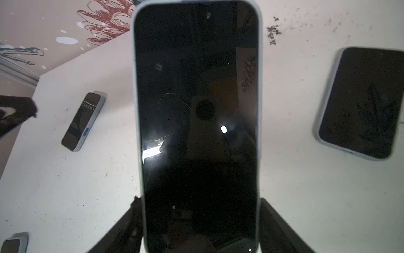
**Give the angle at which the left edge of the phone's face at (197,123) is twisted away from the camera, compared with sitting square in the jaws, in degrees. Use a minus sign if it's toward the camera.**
0

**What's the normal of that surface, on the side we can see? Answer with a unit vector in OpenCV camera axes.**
x=0.01, y=0.10, z=-1.00

